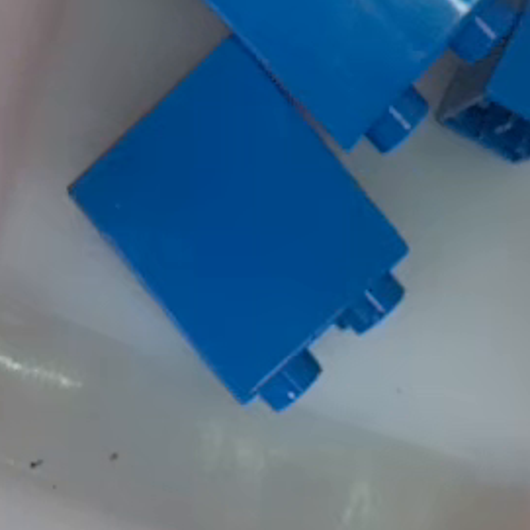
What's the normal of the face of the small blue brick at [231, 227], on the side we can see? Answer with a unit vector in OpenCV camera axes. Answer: [0.09, -0.01, -1.00]
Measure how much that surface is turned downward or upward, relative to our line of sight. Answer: Up by 2 deg
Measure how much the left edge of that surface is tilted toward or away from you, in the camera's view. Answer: Toward by 4 deg
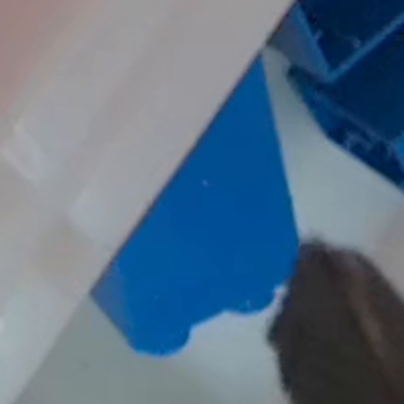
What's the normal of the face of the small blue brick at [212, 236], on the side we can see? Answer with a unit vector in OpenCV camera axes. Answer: [0.48, 0.40, -0.79]
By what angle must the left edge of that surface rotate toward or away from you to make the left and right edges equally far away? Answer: Turn it away from me by 32 deg
